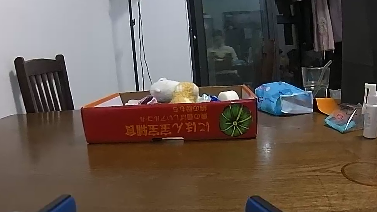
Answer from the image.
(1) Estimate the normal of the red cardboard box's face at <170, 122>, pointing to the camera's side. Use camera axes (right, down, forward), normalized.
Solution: (-0.08, 0.25, -0.97)
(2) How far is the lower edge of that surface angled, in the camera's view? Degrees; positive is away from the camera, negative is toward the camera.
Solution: 18
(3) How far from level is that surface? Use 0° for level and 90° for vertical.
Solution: 86 degrees
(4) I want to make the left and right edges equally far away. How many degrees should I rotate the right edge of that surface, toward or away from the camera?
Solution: turn it away from the camera by 9 degrees
